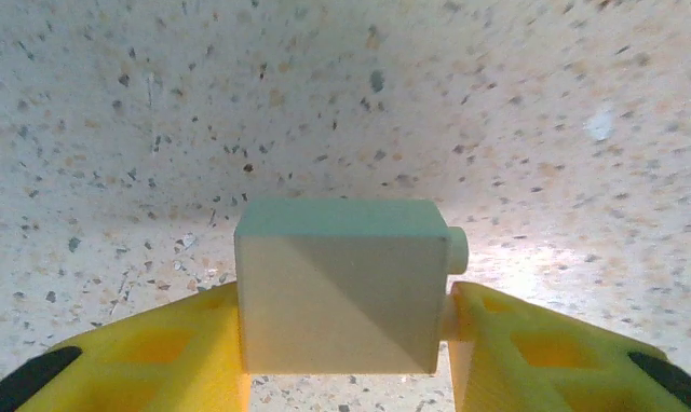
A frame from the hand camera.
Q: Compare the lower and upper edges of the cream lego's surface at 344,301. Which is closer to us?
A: The upper edge
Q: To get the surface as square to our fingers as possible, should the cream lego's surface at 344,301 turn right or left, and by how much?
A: Turn it left by 4 deg
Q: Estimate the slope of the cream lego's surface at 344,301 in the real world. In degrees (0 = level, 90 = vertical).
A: 1 deg
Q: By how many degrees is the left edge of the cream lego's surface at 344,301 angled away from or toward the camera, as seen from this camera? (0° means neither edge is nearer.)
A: Toward the camera by 4 deg
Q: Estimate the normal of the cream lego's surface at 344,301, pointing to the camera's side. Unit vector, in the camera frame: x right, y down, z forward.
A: x=0.05, y=0.35, z=-0.94
